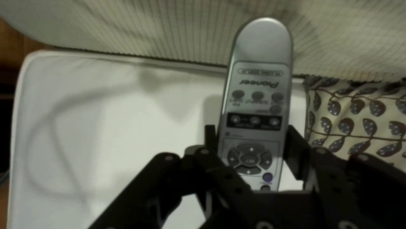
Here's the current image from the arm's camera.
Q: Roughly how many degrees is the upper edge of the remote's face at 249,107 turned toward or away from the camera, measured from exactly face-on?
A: 5 deg toward the camera.
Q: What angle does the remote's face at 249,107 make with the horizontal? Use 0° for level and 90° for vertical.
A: 8 deg.
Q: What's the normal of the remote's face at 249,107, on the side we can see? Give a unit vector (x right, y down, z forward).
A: (-0.07, 0.11, -0.99)
